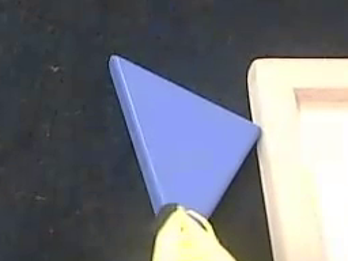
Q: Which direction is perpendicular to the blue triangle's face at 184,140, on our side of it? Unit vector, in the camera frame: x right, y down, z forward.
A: [0.16, -0.48, -0.86]
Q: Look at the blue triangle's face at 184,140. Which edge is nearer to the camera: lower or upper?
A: lower
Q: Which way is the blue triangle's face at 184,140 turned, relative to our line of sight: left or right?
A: right
